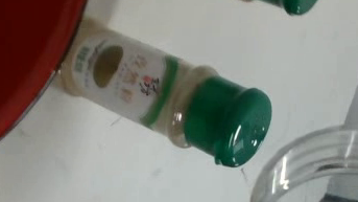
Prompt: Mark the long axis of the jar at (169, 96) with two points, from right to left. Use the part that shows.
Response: (264, 138) and (67, 51)

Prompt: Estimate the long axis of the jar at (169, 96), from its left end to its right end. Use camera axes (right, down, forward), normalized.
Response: (0.80, 0.34, -0.49)

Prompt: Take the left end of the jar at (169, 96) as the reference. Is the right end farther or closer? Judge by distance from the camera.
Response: closer

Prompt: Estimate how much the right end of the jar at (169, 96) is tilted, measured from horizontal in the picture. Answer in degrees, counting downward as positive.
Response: 24

